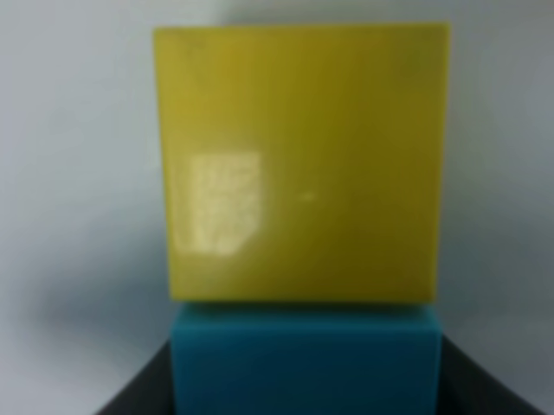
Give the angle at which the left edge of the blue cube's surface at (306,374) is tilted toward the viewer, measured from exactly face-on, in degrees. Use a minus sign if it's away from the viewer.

0

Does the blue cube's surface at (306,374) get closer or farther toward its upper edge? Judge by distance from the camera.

closer

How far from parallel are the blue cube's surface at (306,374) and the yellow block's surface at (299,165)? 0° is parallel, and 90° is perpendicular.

6°

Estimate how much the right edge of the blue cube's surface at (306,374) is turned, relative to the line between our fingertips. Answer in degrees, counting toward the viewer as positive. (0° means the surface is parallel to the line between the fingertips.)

3

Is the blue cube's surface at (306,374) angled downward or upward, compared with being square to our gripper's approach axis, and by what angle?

upward by 15°

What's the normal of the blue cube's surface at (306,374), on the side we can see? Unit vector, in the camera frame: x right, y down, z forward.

x=-0.05, y=0.13, z=-0.99

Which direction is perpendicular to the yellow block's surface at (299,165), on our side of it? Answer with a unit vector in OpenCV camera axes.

x=-0.08, y=0.23, z=-0.97

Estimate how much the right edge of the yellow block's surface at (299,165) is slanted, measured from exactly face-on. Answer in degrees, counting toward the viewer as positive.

2

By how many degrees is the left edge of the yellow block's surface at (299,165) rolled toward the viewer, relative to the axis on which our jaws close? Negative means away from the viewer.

-5

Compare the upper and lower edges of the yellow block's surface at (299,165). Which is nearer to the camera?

the upper edge

